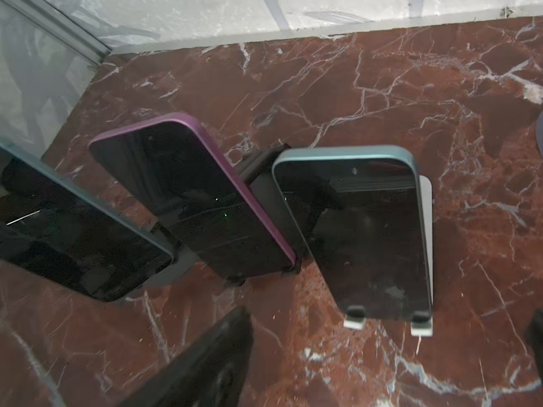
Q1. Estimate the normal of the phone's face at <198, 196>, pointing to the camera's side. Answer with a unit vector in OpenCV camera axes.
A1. [-0.25, 0.71, -0.66]

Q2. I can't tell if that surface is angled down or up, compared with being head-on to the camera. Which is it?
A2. down

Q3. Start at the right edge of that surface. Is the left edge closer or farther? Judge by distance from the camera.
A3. farther

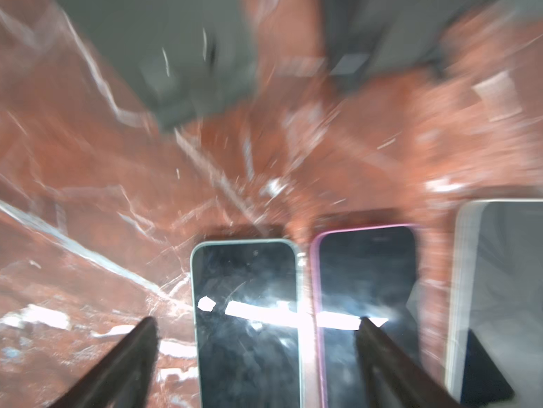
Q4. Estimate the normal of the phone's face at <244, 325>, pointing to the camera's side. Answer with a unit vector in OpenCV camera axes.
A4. [0.05, 0.10, -0.99]

